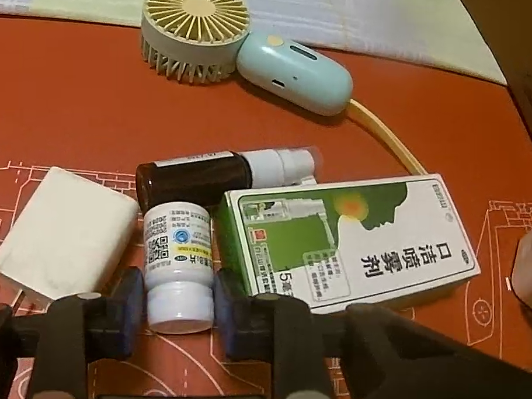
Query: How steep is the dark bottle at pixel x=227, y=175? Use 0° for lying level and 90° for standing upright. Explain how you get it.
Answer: Ends: right x=318, y=161; left x=136, y=188
Axis, left to right (right, down, forward): x=0.85, y=-0.16, z=0.50
Up: x=0.27, y=-0.48, z=-0.83
Result: 6 degrees
